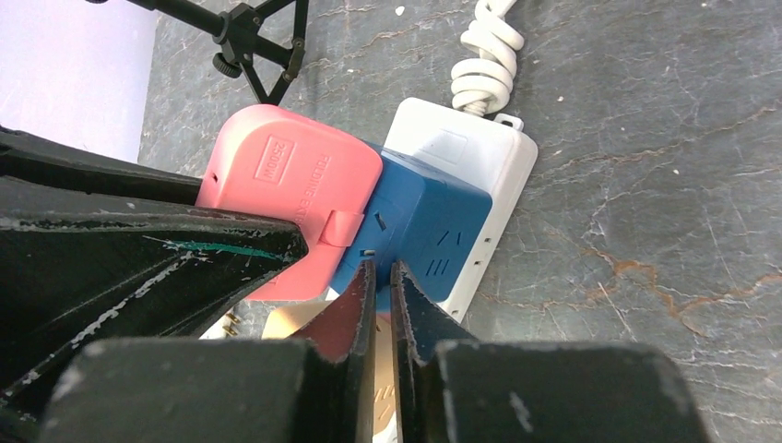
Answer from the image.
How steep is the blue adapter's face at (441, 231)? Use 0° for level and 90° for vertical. 89°
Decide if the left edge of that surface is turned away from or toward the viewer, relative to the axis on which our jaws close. toward
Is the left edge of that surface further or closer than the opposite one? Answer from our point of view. closer
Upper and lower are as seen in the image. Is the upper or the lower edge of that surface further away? lower
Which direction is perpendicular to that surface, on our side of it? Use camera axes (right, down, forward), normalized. (0.68, 0.39, -0.62)
